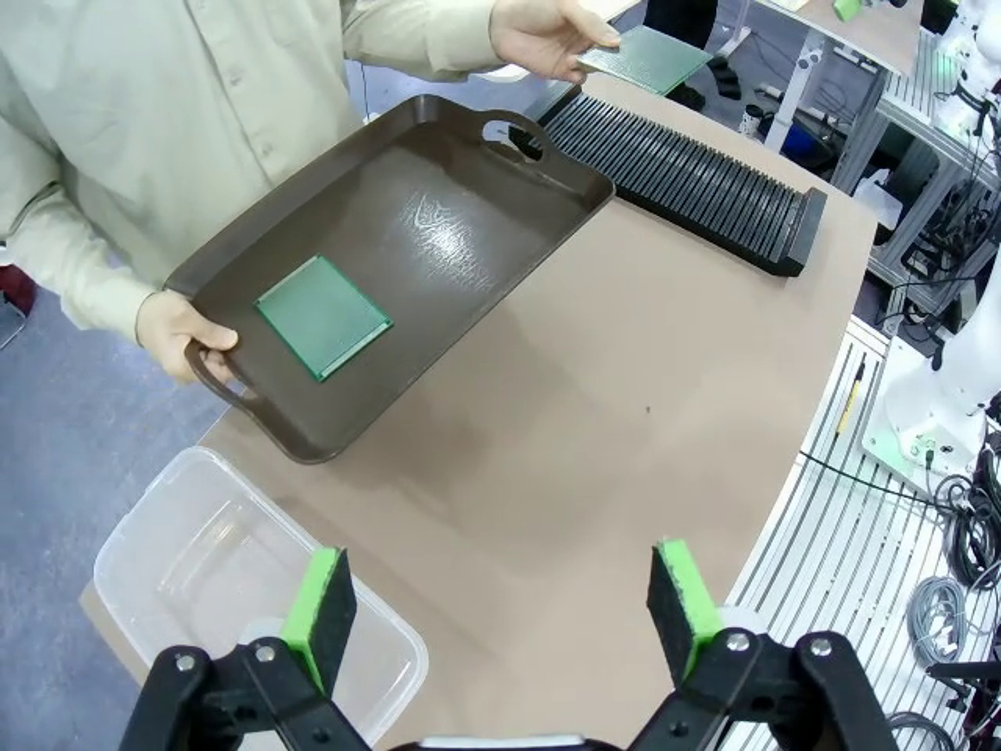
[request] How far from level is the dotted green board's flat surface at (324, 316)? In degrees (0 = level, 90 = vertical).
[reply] 4°
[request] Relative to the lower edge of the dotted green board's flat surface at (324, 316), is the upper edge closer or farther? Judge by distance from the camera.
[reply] farther
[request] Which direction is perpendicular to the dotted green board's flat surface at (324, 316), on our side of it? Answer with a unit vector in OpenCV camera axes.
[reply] (-0.06, -0.42, -0.90)
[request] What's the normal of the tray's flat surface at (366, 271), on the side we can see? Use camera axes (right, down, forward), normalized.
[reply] (-0.07, -0.43, -0.90)
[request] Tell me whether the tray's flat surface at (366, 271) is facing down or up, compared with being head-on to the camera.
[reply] up
